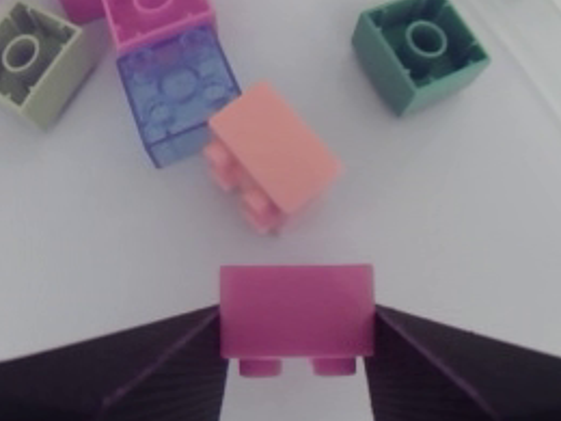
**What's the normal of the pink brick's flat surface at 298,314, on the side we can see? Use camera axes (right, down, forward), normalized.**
(-0.07, -0.11, -0.99)

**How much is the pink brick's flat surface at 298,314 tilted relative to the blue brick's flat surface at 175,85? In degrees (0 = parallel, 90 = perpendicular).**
9°

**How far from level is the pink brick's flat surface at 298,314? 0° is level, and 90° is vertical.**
10°

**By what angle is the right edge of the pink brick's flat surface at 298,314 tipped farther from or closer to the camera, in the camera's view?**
2° closer to the camera

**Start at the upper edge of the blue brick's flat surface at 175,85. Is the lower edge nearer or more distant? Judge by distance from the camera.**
nearer

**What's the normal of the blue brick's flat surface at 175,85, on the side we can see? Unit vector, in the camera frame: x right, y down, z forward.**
(0.04, -0.20, -0.98)

